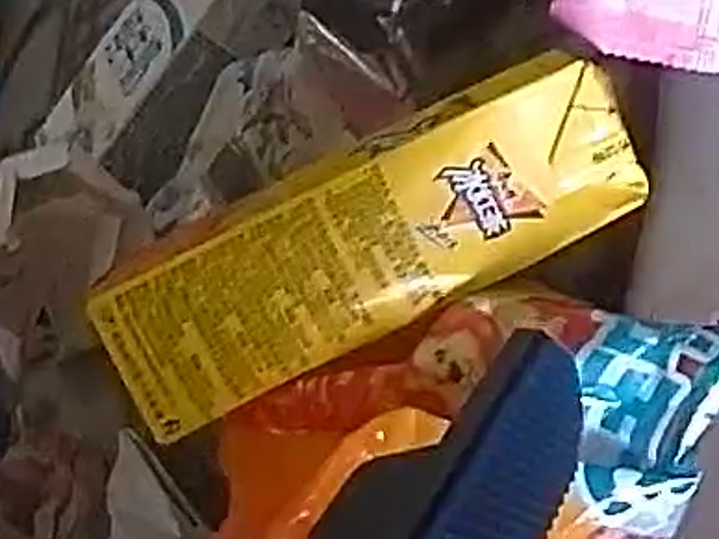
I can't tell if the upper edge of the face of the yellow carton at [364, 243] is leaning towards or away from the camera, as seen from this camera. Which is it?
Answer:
Towards
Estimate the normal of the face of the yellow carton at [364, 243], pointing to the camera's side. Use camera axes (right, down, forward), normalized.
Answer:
[-0.01, 0.22, -0.98]
